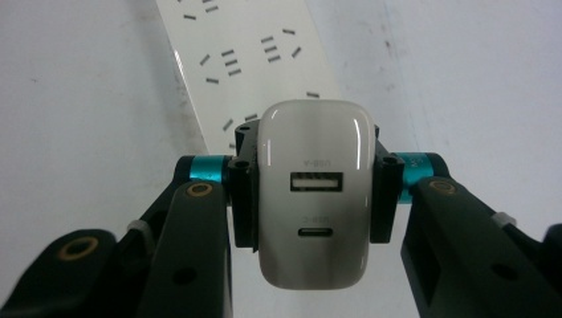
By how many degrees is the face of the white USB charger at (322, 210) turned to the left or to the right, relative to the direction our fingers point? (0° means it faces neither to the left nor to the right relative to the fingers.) left by 3°
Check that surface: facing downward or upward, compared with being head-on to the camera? down
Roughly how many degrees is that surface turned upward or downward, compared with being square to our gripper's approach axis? up by 10°
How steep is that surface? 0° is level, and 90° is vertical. 13°
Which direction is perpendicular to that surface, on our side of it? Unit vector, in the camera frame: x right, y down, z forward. x=-0.05, y=0.13, z=-0.99
